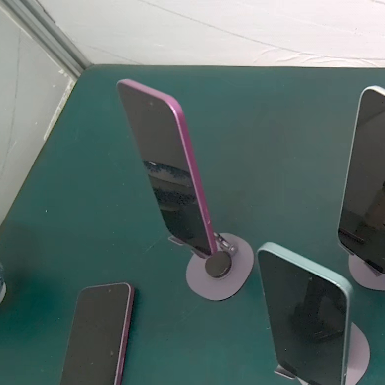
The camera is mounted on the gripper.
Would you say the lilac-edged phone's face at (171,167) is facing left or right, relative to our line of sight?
left

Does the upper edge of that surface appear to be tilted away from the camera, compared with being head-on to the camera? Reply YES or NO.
NO

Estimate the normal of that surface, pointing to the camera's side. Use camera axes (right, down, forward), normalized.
(-0.73, 0.45, -0.51)

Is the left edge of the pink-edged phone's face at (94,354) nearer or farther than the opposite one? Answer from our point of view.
farther

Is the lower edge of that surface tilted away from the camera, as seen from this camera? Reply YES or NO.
NO

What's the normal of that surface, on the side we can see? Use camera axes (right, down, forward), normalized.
(-0.52, -0.54, -0.66)

